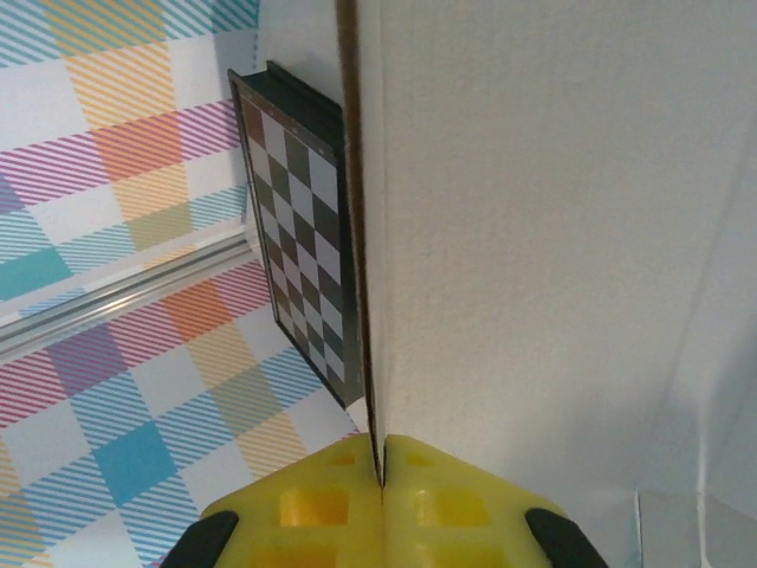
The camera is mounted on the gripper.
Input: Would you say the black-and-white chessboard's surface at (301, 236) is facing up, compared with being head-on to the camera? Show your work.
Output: Normal (right, down, forward): (-0.79, 0.41, -0.45)
Result: No.
